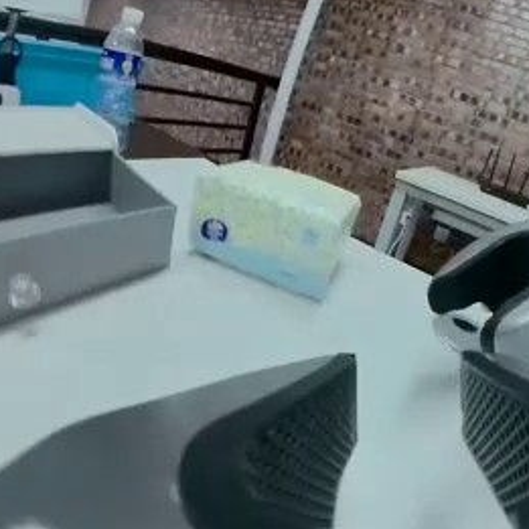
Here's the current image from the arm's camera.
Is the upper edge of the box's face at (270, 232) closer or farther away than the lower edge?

closer

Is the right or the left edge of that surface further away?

the left edge

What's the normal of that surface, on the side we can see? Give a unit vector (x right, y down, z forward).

[-0.42, 0.43, -0.80]

